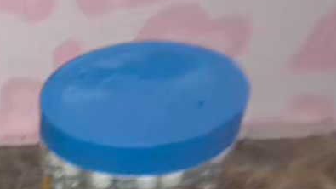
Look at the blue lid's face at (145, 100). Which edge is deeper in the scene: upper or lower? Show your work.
Normal (right, down, forward): [0.05, -0.82, -0.57]
Result: upper
